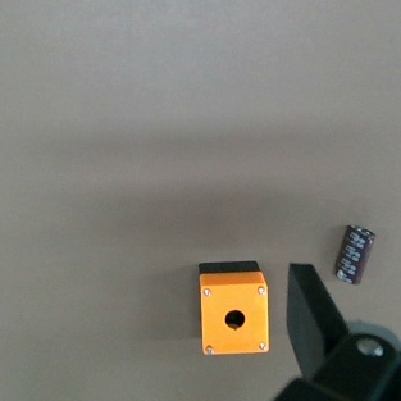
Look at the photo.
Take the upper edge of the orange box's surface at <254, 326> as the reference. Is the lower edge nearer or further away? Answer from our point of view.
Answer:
further away
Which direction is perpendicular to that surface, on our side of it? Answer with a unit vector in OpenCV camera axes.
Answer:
x=0.06, y=0.24, z=-0.97
